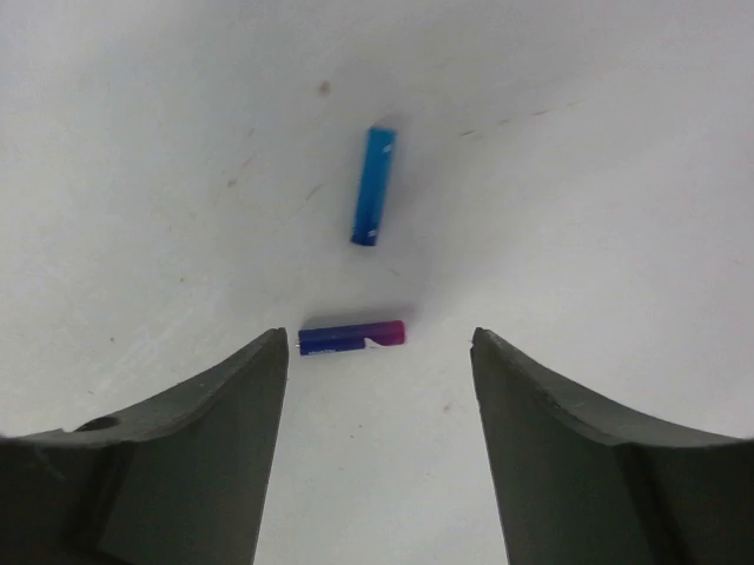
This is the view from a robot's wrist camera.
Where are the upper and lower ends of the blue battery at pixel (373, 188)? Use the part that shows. (383, 127) and (363, 245)
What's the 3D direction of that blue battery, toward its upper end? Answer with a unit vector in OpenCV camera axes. [0.17, -0.95, -0.25]
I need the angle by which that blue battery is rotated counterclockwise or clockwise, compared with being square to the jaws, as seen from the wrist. Clockwise by 13°.
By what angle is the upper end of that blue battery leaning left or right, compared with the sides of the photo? Right by 10°.
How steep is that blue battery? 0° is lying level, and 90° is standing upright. 0°.
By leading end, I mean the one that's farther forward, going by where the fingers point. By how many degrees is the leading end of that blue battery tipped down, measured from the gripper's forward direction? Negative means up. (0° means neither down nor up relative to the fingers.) -54
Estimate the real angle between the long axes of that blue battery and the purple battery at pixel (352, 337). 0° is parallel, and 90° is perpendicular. 80°.
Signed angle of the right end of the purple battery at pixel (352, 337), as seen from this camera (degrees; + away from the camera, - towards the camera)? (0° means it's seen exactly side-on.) 10
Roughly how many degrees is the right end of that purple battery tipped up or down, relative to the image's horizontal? Up by 6°.
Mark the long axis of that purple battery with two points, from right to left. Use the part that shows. (405, 332) and (299, 343)
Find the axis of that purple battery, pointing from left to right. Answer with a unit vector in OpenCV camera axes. [0.97, -0.08, 0.23]
